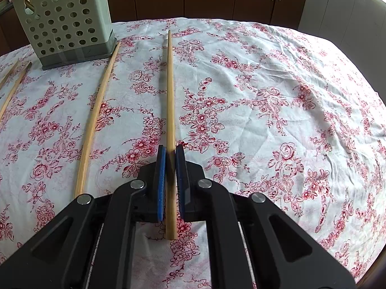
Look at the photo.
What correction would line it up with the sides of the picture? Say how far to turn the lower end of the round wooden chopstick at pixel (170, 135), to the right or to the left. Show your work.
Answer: Ends: lower (172, 239); upper (169, 30)
Result: Turn it 1 degree left
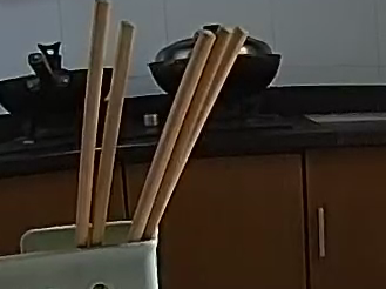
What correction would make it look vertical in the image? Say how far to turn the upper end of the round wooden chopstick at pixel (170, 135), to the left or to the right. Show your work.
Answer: Ends: upper (209, 31); lower (133, 241)
Result: Turn it 20 degrees left
